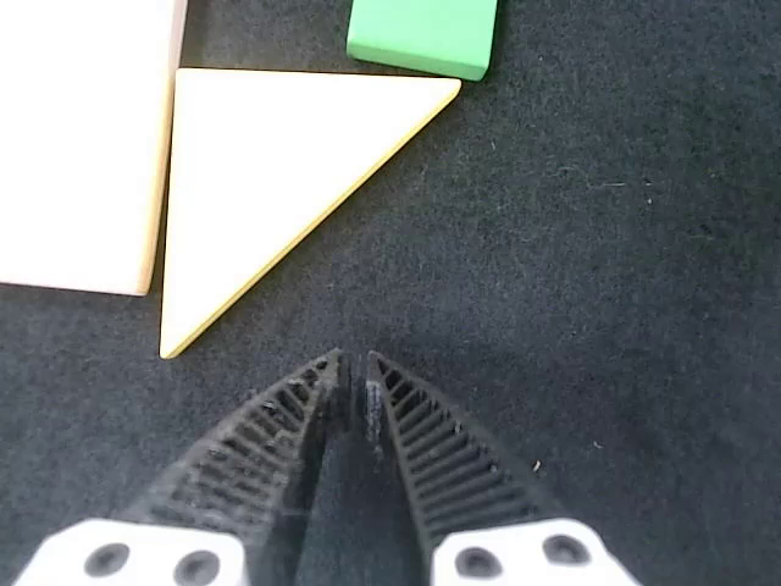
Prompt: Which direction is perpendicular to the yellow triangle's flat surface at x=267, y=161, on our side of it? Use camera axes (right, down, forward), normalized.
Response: x=0.05, y=-0.05, z=-1.00

